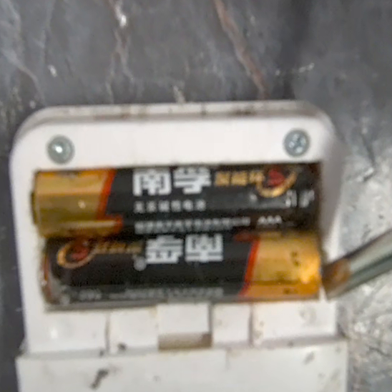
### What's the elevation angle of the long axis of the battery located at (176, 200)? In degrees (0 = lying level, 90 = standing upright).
2 degrees.

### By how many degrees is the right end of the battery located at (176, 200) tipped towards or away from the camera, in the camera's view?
Away by 4 degrees.

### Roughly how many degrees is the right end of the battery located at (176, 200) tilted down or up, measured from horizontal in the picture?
Up by 2 degrees.

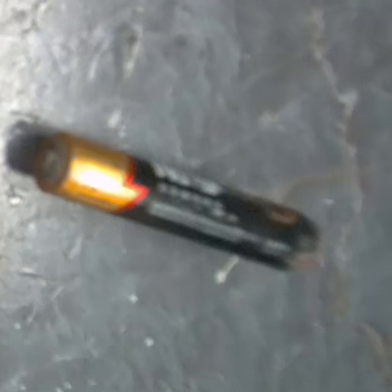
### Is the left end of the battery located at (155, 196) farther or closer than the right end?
Closer.

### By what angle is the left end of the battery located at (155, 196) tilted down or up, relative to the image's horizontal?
Up by 18 degrees.

